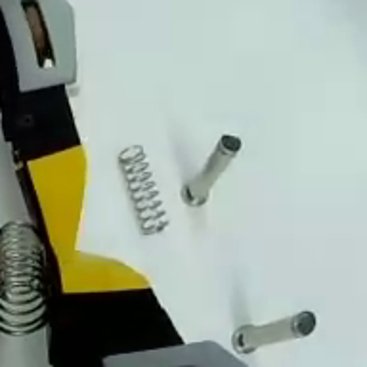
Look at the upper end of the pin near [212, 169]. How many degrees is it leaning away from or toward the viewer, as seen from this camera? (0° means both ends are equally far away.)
toward by 56 deg
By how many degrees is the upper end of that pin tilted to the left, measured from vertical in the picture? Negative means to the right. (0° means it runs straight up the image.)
-36
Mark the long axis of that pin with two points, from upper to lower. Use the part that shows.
[236, 135] and [187, 203]
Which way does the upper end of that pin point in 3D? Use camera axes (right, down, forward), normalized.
(0.28, -0.42, -0.86)
